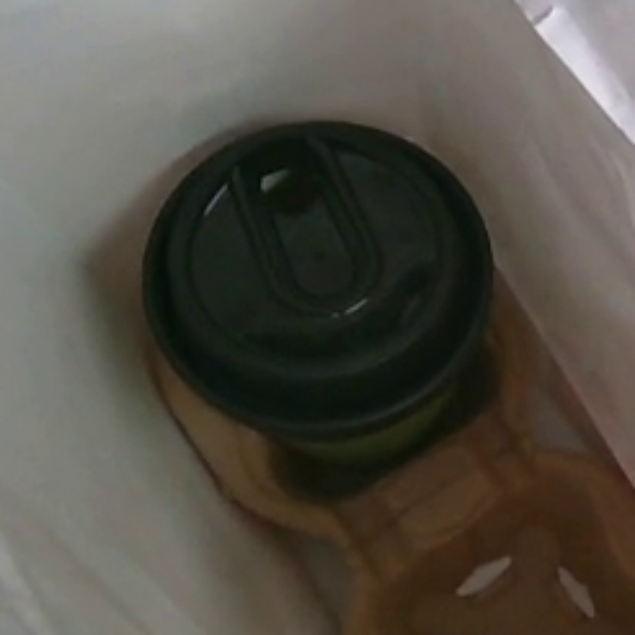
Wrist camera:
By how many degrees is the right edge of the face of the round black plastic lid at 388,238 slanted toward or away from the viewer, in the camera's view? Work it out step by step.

Normal (right, down, forward): x=-0.08, y=-0.38, z=-0.92
Result: Toward the viewer by 1°

